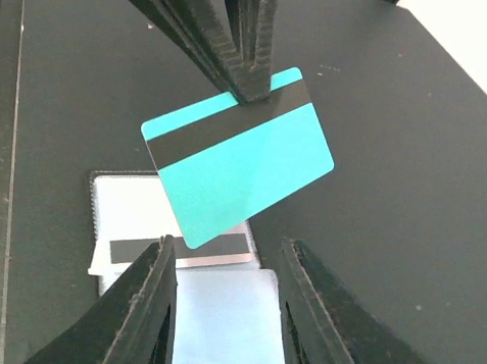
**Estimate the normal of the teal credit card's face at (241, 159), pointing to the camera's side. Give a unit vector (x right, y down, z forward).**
[0.48, -0.03, -0.88]

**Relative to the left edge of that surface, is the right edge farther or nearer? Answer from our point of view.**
Farther.

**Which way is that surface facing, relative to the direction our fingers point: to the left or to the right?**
Right.

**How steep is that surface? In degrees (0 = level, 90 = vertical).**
32°.

